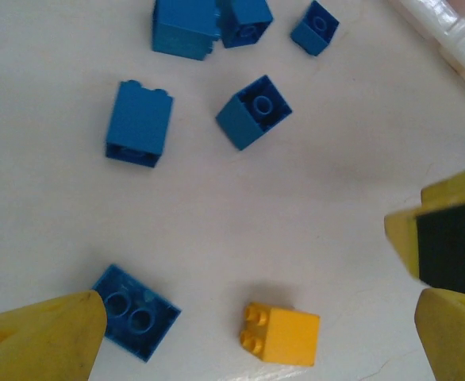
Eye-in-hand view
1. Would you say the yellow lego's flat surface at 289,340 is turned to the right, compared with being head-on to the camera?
yes
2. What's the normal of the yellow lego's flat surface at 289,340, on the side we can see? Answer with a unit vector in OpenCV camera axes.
(0.35, -0.14, -0.93)
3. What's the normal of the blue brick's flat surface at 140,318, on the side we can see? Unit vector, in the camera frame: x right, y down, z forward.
(0.35, -0.23, -0.91)
